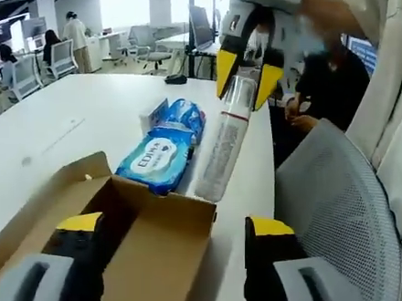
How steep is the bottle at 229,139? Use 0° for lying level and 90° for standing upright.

50°.

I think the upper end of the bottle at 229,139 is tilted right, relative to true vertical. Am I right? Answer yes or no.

Yes.

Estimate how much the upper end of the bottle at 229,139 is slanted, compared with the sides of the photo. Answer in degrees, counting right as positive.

17

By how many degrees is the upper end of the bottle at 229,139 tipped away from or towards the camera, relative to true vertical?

Away from the camera by 39°.

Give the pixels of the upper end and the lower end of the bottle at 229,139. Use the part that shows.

245,77 and 208,200

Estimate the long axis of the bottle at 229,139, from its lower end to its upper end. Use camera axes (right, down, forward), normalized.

[0.30, -0.95, -0.04]

